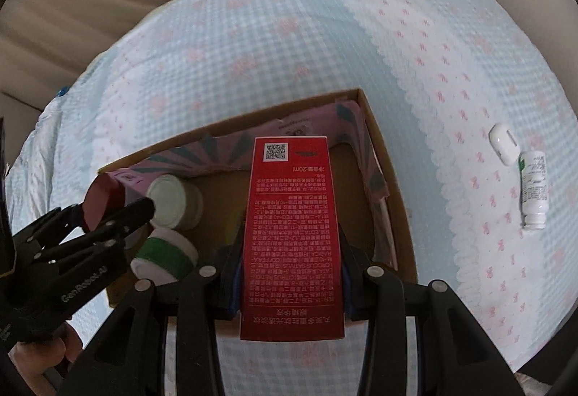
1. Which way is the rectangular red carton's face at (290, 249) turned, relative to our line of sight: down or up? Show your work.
Normal (right, down, forward): (-0.01, -0.42, -0.91)
Result: up
